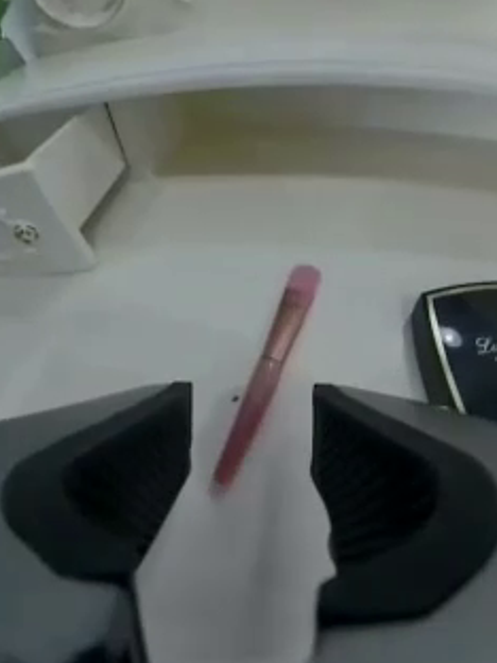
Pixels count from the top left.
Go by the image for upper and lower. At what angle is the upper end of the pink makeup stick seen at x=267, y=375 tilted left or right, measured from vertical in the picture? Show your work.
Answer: Ends: upper x=309, y=265; lower x=216, y=493
Result: 22° right
